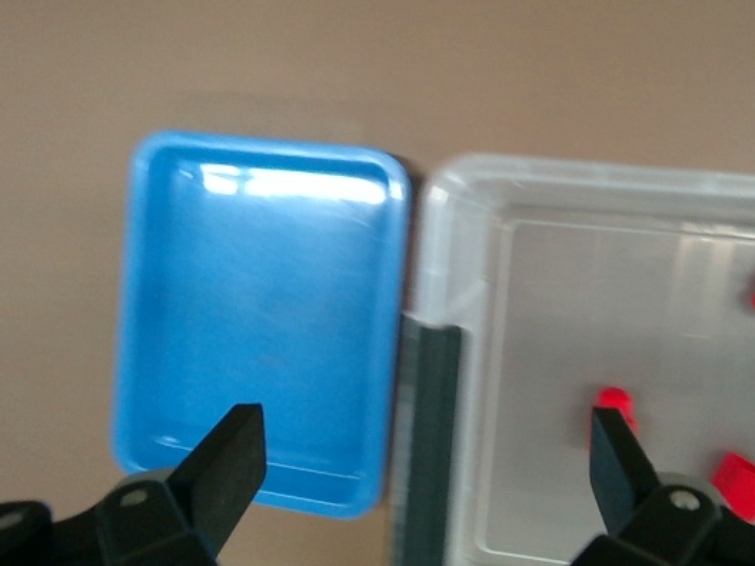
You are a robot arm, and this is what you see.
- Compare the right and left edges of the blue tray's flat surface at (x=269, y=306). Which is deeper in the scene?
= the left edge
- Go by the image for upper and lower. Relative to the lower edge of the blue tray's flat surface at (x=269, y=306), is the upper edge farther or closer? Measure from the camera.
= closer
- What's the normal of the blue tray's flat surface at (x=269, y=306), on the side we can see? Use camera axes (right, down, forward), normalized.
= [-0.27, 0.13, -0.95]
